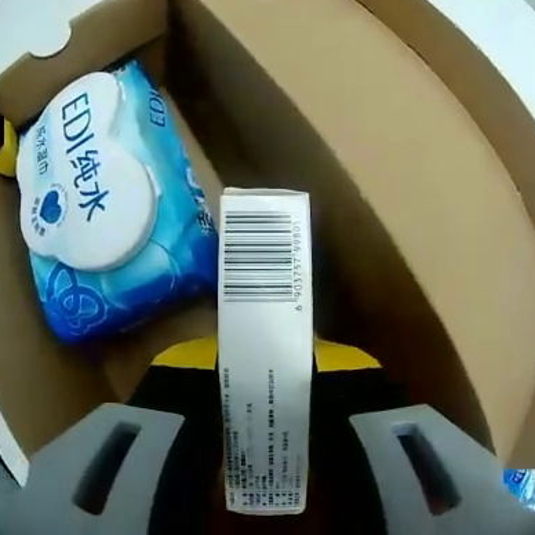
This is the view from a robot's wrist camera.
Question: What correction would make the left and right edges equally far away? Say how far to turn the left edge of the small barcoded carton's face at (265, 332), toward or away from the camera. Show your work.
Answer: Normal (right, down, forward): [0.05, -0.09, -0.99]
Result: Turn it away from the camera by 2 degrees.

